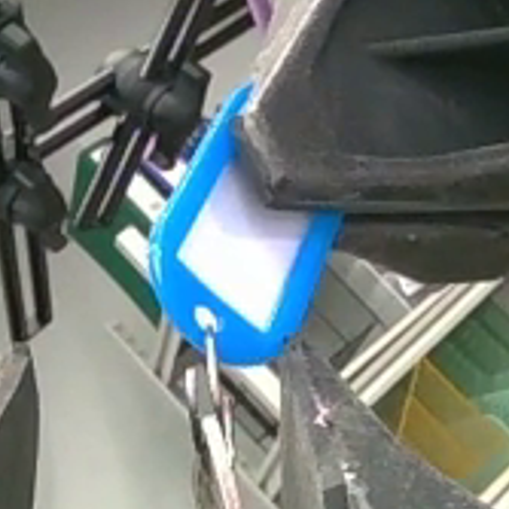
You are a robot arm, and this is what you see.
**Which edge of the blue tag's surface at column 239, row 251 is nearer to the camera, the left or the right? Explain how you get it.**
Normal (right, down, forward): x=0.59, y=-0.43, z=-0.69
Result: the left edge

